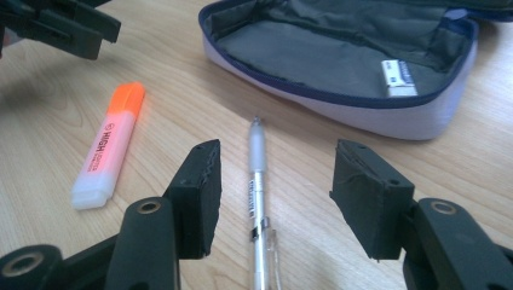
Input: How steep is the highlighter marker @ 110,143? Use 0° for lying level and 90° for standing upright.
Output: 0 degrees
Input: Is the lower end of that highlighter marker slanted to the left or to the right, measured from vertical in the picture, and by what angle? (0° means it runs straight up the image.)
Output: 21 degrees left
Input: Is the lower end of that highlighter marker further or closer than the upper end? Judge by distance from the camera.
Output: closer
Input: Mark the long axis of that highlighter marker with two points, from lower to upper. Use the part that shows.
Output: 84,210 and 134,81
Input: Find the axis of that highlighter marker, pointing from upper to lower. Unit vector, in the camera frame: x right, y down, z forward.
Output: [0.07, 0.76, -0.65]
